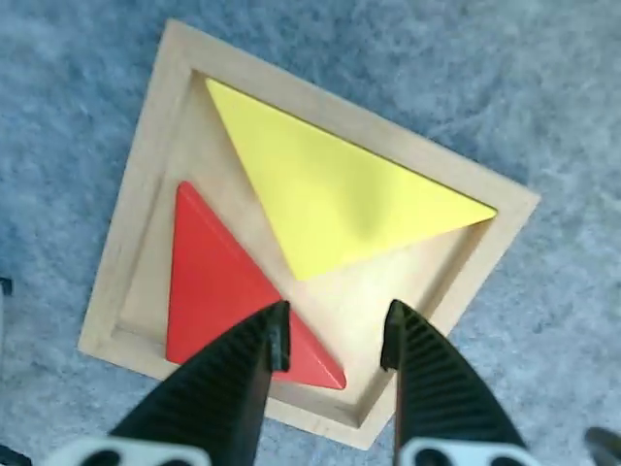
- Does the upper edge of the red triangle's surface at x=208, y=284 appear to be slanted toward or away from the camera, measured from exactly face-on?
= Toward.
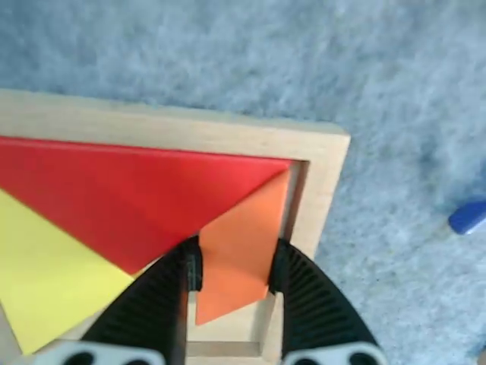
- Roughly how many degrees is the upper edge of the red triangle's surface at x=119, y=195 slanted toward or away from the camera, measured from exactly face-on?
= Toward by 40°.
